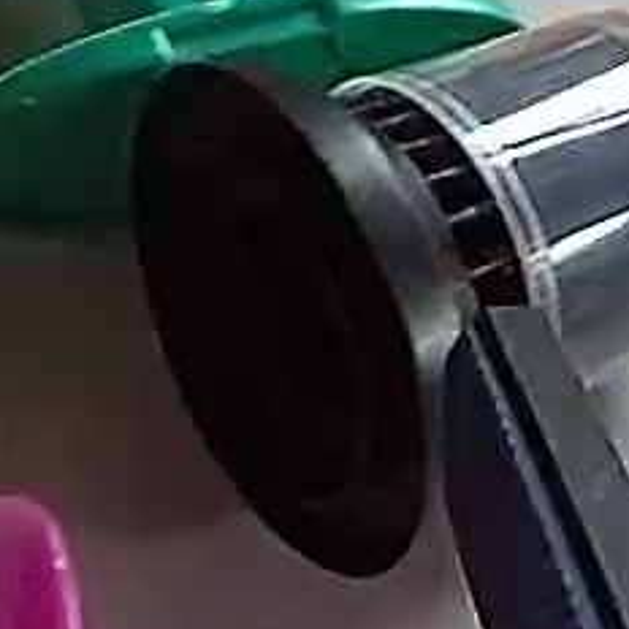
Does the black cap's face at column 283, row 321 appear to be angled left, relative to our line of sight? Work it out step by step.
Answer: Normal (right, down, forward): x=-0.76, y=0.33, z=-0.55
Result: yes
